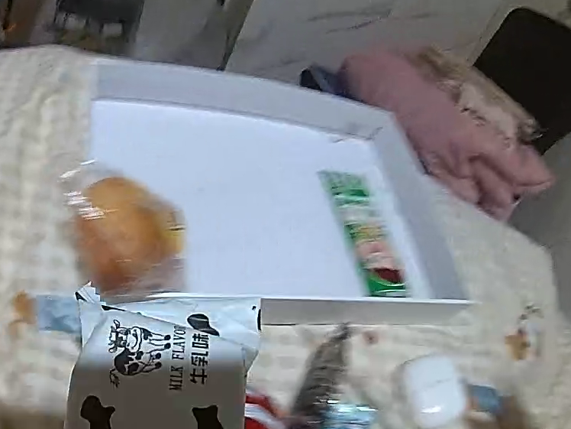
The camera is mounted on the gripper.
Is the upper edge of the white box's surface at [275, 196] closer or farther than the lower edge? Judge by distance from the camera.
Farther.
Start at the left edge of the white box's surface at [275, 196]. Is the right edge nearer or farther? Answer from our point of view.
Farther.
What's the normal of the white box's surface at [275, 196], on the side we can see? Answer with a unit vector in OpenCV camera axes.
x=0.40, y=-0.57, z=-0.71
